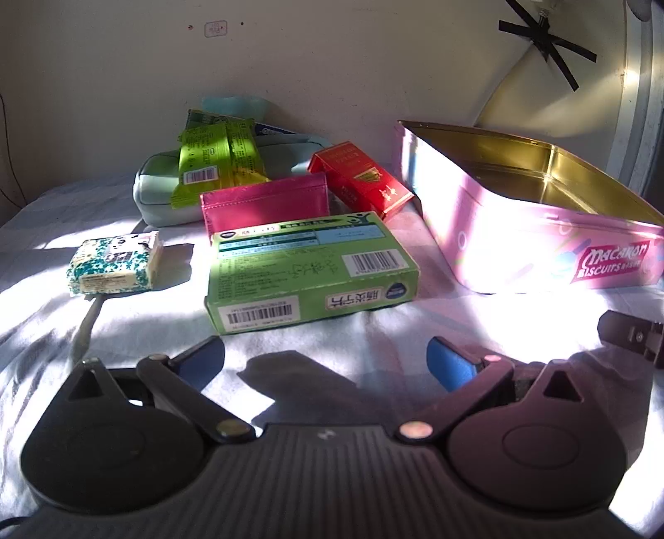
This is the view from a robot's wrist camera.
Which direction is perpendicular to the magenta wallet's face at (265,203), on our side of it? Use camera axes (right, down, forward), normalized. (0.31, 0.25, -0.92)
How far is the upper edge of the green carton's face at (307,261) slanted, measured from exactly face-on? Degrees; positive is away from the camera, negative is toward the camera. 52
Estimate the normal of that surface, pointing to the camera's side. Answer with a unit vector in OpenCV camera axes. (0.00, -0.77, -0.64)
